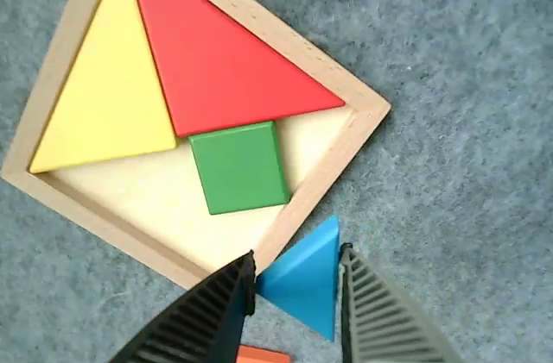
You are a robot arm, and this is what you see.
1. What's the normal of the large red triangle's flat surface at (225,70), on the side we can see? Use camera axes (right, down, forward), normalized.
[-0.07, 0.29, -0.96]
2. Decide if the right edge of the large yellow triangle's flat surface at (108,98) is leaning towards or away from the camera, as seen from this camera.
towards
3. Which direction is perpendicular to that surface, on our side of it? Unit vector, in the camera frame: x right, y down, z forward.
[-0.10, 0.28, -0.95]
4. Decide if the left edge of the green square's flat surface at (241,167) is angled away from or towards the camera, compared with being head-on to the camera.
away
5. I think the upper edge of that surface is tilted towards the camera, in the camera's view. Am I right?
yes
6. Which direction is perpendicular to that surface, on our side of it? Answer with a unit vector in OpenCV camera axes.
[-0.09, 0.31, -0.95]
